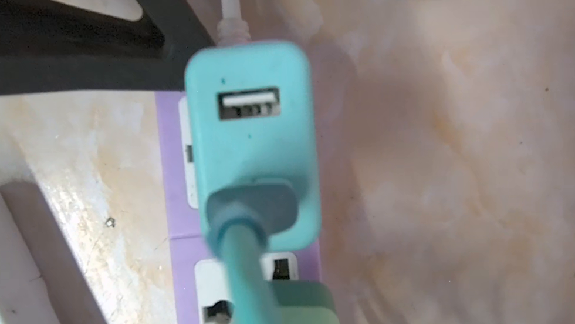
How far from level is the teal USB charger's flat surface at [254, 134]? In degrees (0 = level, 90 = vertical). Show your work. Normal (right, down, forward): x=0.01, y=-0.02, z=-1.00
Up: x=-0.01, y=-0.02, z=-1.00
Result: 1 degree.
